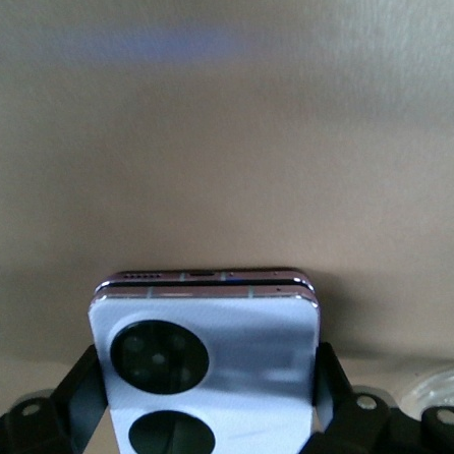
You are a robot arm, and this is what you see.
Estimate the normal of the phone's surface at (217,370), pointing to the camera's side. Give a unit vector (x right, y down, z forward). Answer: [-0.04, 0.39, -0.92]
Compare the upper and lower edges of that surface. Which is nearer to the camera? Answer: Upper.
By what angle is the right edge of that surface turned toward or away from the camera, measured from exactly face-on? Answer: 4° toward.
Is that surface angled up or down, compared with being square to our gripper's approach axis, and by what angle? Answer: 14° down.
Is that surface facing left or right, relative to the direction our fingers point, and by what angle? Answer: 2° left.
